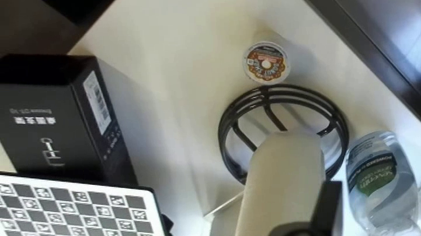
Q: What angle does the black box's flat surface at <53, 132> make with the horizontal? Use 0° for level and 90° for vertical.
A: 2°
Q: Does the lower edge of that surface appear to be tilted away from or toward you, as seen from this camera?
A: Away from me
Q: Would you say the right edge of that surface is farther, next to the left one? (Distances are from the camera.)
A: Nope
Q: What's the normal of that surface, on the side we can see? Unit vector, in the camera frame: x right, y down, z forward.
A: (-0.17, 0.54, -0.82)
